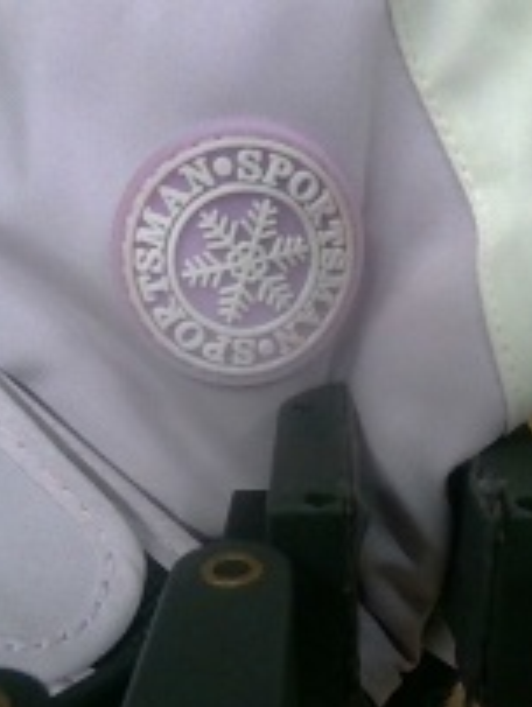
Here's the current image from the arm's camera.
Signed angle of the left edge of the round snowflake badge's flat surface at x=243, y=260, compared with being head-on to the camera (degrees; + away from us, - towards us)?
-2
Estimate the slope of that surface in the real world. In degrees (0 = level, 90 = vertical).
35 deg
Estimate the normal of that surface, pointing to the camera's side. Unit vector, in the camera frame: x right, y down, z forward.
(0.06, 0.08, -0.99)
